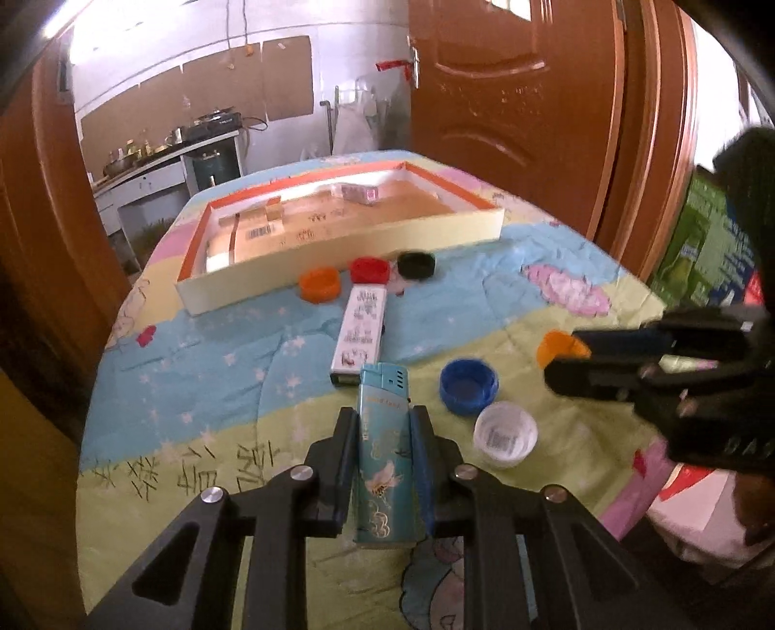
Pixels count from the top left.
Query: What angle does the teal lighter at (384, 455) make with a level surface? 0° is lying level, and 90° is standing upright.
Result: 5 deg
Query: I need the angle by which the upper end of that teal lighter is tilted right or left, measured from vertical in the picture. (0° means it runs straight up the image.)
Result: 1 deg right
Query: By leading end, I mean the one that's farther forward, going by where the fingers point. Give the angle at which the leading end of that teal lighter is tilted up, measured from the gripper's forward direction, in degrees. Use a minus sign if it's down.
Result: 36
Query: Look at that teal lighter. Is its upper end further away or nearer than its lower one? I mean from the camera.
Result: Further away
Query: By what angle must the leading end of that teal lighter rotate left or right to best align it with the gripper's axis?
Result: Turn it 1 deg left
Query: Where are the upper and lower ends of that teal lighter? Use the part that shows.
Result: (385, 362) and (383, 547)
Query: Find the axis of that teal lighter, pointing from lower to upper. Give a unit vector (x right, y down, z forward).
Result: (0.00, -0.73, 0.68)
